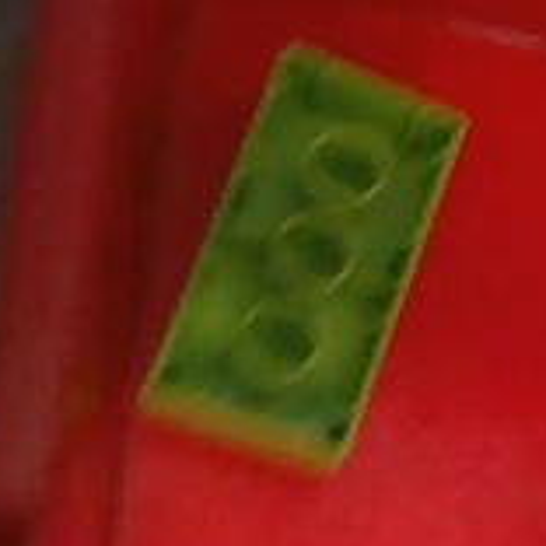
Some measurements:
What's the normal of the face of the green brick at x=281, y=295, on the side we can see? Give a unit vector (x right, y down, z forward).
(0.11, -0.29, -0.95)
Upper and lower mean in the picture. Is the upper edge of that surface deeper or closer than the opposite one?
Deeper.
